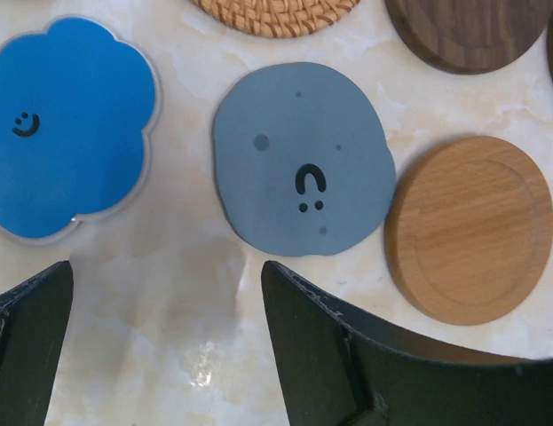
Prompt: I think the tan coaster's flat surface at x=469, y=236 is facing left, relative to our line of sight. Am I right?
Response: nope

